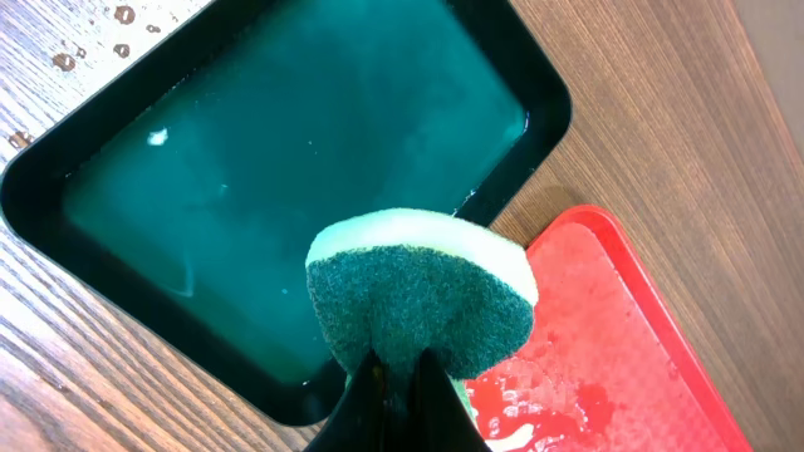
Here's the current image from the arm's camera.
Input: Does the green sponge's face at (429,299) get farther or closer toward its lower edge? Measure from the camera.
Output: farther
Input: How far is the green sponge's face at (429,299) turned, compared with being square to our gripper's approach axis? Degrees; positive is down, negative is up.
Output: 8
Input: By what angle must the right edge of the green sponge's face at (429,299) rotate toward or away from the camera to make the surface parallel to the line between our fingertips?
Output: turn it away from the camera by 1 degree
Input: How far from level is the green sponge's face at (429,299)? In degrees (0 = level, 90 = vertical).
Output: 38 degrees
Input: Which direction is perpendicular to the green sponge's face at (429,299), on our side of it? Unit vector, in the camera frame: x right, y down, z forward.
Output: [-0.03, 0.55, -0.83]
